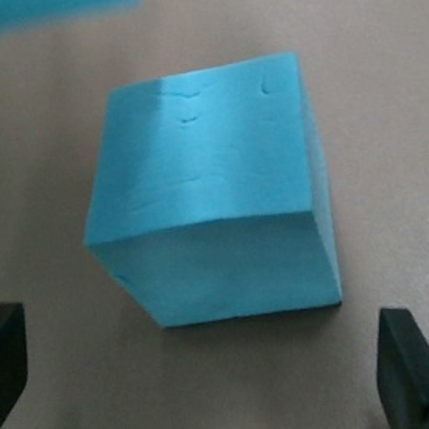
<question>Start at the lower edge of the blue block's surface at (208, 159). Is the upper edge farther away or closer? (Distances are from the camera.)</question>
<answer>farther away</answer>
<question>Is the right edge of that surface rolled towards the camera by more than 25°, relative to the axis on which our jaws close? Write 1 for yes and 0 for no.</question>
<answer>0</answer>
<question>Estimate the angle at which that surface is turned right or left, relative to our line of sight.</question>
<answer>20° left</answer>
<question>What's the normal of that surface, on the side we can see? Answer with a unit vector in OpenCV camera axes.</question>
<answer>[-0.27, -0.49, -0.83]</answer>
